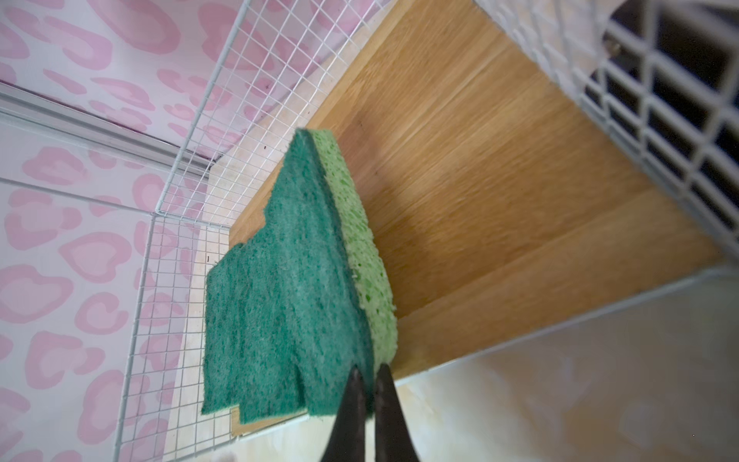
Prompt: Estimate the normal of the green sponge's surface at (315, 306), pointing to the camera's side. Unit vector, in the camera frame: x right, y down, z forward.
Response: [-0.71, -0.03, -0.70]

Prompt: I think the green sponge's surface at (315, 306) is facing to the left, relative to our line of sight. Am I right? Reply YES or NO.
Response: YES

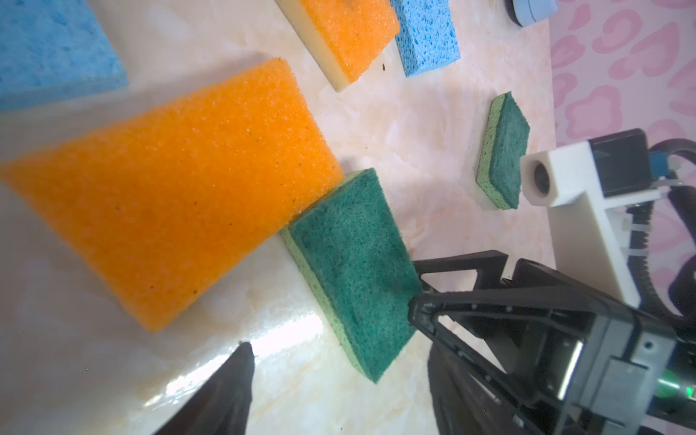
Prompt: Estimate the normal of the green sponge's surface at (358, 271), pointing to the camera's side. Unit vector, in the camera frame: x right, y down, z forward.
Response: [0.59, -0.02, -0.81]

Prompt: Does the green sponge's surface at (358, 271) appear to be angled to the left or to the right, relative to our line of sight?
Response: right

